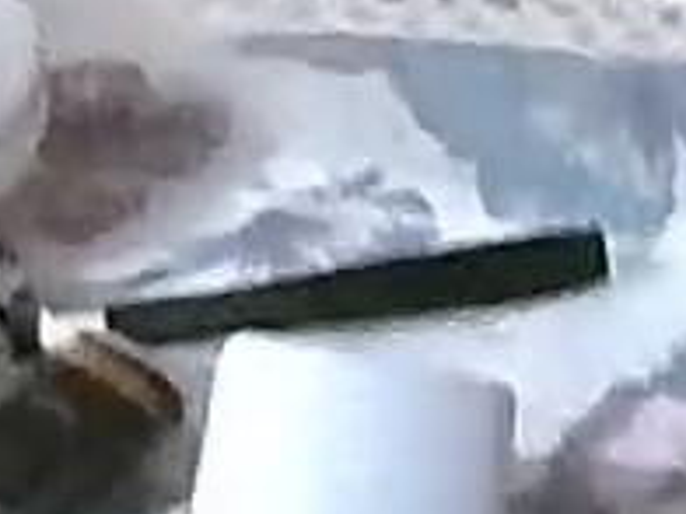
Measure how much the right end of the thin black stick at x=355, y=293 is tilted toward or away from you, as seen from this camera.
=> 3° toward.
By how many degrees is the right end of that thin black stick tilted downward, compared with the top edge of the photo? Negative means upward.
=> -8
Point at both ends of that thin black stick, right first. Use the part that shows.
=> x=611, y=255 and x=100, y=329
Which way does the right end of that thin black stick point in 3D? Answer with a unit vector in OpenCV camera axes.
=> (0.99, -0.14, -0.06)
